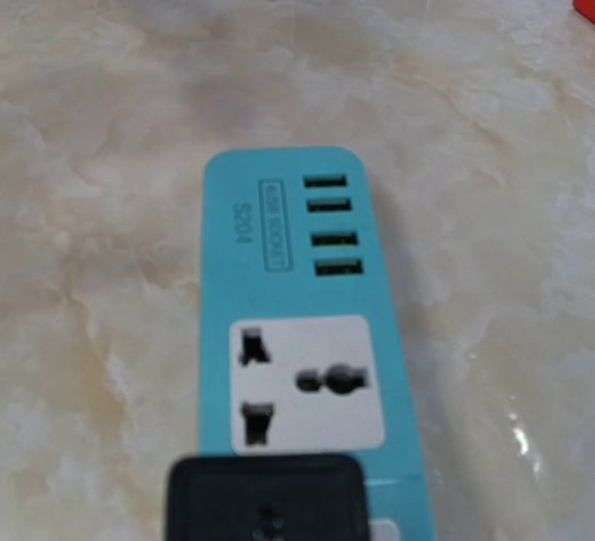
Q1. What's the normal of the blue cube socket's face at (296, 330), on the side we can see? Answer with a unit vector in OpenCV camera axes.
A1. [0.02, -0.58, -0.82]

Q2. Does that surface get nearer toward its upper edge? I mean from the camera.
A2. Nope

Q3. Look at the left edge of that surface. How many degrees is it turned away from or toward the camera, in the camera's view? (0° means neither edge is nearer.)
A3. Toward by 2°

